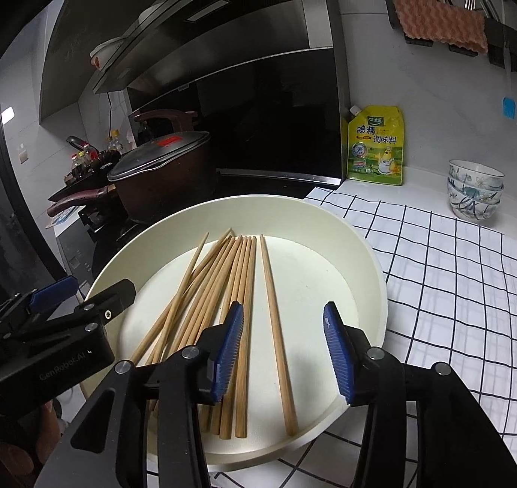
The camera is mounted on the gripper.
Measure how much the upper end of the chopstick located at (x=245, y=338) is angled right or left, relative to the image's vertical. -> right by 4 deg
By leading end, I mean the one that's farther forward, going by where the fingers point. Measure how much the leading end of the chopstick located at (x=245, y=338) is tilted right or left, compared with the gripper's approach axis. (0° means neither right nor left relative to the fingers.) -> left by 2 deg
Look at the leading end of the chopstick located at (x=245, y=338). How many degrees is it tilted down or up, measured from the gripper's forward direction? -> up by 26 deg
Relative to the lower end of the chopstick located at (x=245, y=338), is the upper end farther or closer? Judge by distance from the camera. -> farther
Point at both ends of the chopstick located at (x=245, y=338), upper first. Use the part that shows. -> (x=254, y=237) and (x=240, y=438)
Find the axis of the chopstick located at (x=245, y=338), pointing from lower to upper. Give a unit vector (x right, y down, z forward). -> [0.05, -0.62, 0.78]
